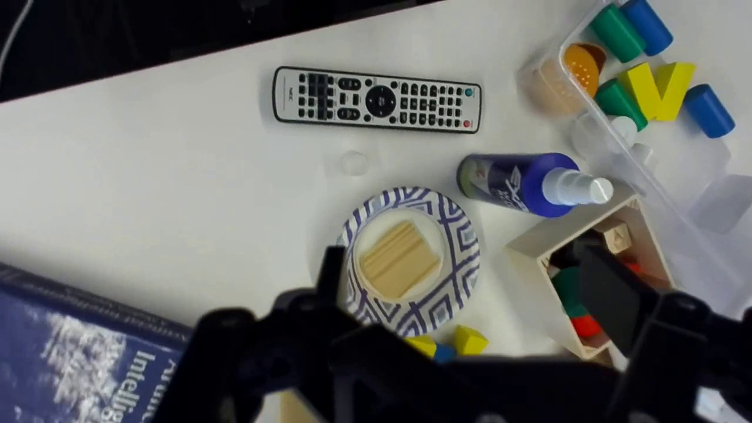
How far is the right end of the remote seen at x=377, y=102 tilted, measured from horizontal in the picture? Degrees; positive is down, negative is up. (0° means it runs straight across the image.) 4
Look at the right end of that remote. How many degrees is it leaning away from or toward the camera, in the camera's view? Away from the camera by 12 degrees
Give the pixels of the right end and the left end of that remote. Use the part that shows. x=481, y=110 and x=272, y=93
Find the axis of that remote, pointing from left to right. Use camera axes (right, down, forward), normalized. x=0.98, y=0.02, z=0.21
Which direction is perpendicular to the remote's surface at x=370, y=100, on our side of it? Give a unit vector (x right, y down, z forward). x=0.21, y=0.14, z=-0.97
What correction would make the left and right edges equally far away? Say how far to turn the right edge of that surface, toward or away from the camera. Turn it toward the camera by 11 degrees
